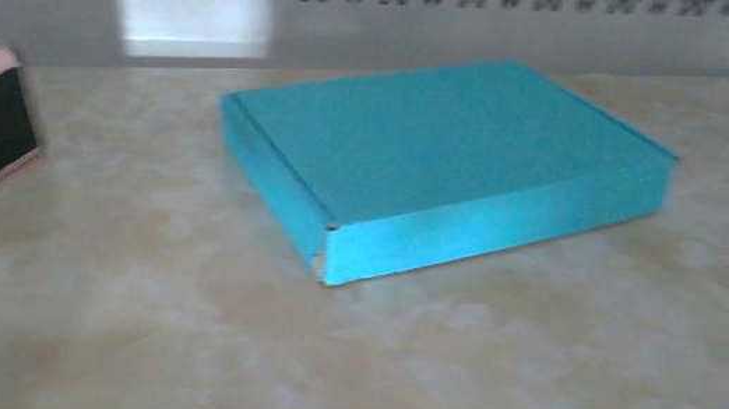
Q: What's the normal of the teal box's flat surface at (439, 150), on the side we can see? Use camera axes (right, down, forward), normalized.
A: [0.16, -0.82, -0.54]
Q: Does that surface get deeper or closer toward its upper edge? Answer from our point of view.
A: deeper
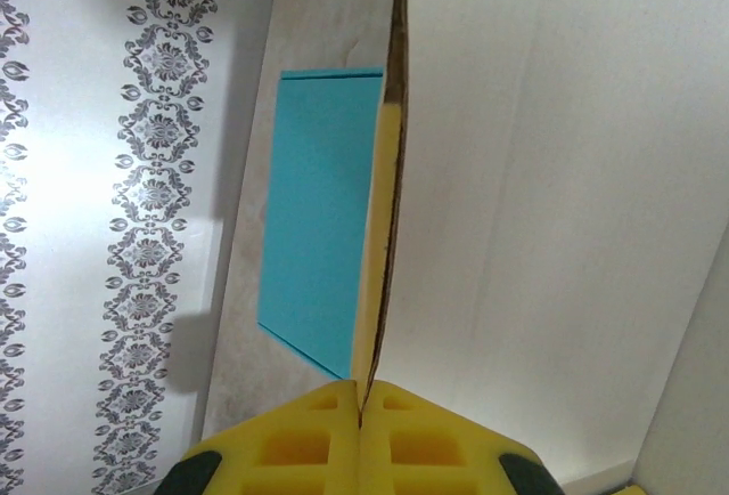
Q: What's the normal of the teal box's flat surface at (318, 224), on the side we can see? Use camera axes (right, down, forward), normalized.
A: [-0.71, 0.05, -0.70]
